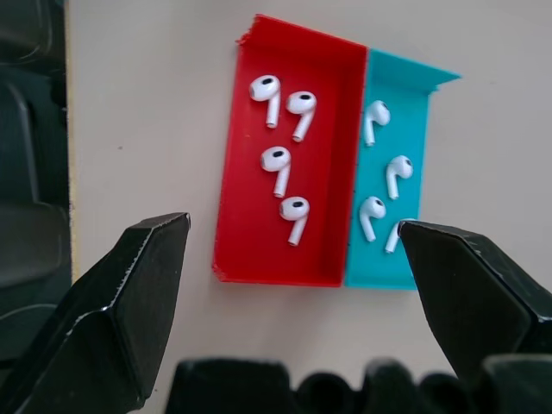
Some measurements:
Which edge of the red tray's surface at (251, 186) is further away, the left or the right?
Right.
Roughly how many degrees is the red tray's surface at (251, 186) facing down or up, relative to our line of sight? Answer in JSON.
{"direction": "up", "degrees": 3}
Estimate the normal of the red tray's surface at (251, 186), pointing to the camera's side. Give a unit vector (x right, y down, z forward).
[0.28, 0.01, -0.96]
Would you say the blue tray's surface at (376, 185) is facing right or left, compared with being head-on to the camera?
Right.
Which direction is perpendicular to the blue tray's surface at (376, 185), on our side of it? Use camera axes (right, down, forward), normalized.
[0.30, -0.02, -0.95]
